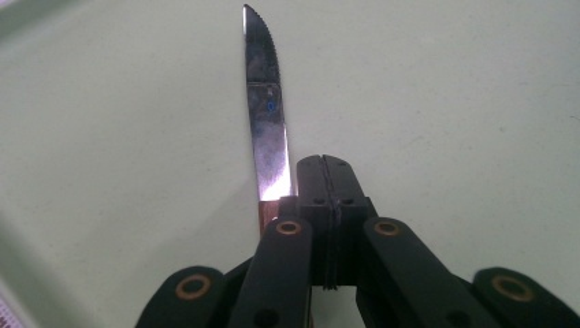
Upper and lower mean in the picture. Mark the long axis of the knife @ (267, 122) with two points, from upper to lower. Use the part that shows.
(254, 4) and (278, 229)

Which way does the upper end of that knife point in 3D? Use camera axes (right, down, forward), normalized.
(-0.12, -0.92, 0.38)

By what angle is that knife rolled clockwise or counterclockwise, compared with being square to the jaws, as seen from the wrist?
9° counterclockwise

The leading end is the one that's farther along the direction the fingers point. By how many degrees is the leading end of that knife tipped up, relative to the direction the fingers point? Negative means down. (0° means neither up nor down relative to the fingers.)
50

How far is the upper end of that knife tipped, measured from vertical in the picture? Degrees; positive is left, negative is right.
6

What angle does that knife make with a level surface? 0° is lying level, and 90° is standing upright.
0°

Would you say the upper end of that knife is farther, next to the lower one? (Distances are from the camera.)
yes

